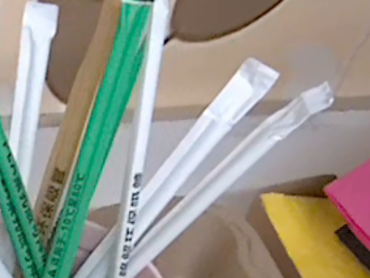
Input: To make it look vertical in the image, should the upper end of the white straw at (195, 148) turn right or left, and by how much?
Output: Turn it left by 39°.
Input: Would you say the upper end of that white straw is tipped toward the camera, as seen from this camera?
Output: Yes.
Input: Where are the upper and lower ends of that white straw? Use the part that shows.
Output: (265, 61) and (130, 228)
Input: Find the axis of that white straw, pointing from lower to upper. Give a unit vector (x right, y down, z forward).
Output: x=0.62, y=-0.76, z=-0.19
